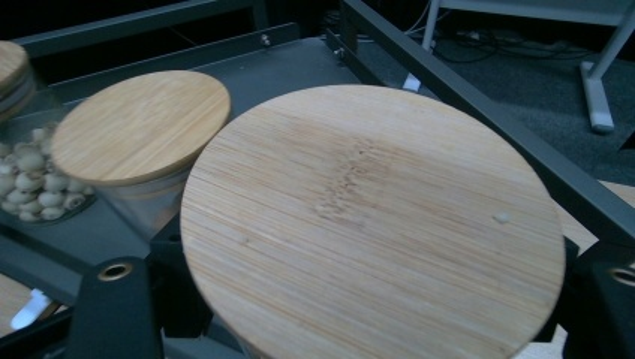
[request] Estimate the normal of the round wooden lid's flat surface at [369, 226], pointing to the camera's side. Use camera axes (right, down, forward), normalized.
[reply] x=-0.01, y=-0.62, z=-0.79
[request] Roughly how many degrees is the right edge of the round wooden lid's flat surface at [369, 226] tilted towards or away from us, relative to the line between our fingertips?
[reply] 1° towards
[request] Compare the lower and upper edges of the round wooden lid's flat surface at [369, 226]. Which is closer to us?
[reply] lower
